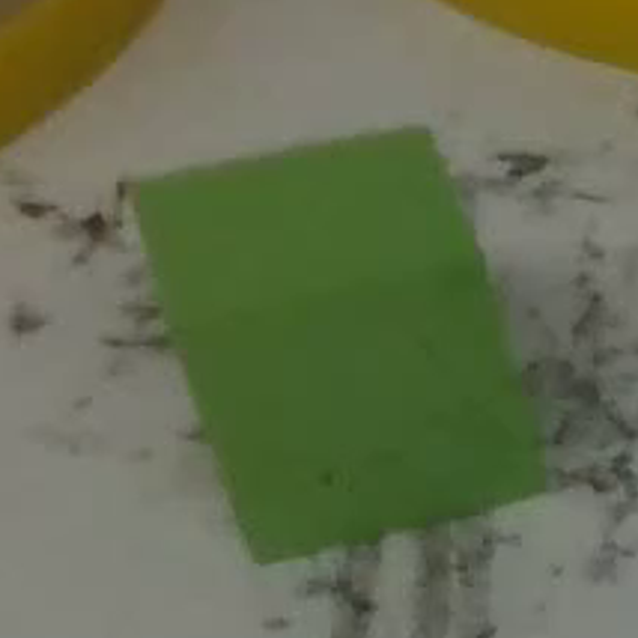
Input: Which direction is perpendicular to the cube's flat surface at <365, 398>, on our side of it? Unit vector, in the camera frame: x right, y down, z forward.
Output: (0.10, 0.49, -0.87)
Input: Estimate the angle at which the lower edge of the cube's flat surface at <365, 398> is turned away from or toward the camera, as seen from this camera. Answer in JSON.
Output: {"direction": "away", "degrees": 31}
